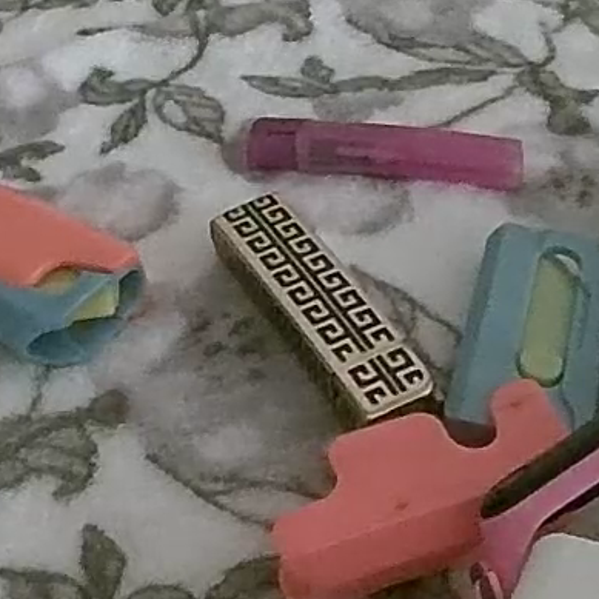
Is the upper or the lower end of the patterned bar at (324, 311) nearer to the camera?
lower
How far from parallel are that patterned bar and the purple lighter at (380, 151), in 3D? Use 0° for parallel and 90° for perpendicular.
53 deg
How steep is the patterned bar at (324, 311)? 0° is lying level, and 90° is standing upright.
1 deg
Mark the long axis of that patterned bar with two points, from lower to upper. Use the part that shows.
(413, 421) and (230, 205)
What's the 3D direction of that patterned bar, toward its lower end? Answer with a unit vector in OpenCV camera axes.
[0.50, 0.61, -0.62]
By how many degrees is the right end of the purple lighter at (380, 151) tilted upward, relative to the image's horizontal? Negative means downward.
-5
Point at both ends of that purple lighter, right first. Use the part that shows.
(521, 167) and (239, 143)
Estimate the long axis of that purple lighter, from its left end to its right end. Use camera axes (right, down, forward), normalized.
[0.99, 0.07, -0.10]
